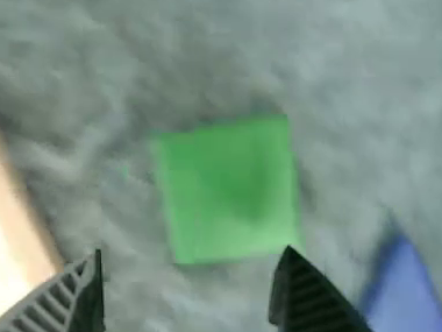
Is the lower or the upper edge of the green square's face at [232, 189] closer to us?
the upper edge
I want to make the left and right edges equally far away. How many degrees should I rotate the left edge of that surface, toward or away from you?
turn it 3 degrees away from me
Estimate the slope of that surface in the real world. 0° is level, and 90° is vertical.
3 degrees
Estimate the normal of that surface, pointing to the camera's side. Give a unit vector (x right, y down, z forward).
x=0.04, y=0.21, z=-0.98
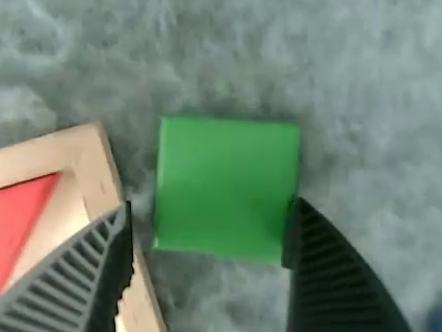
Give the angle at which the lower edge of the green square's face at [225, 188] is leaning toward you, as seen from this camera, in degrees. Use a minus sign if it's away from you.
-6
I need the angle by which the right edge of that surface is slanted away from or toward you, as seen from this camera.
3 degrees away from me
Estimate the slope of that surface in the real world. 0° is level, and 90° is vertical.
5 degrees
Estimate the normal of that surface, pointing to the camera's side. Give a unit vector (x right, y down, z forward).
x=0.05, y=0.05, z=-1.00
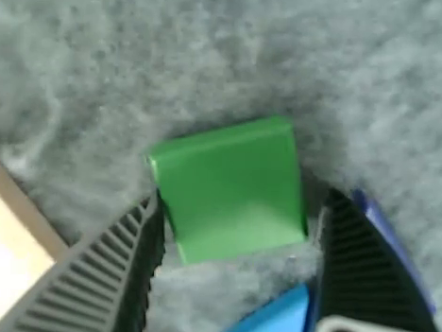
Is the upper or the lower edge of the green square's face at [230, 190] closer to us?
the upper edge
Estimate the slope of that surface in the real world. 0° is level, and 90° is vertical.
2 degrees
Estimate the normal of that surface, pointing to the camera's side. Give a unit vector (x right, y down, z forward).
x=0.02, y=0.42, z=-0.91
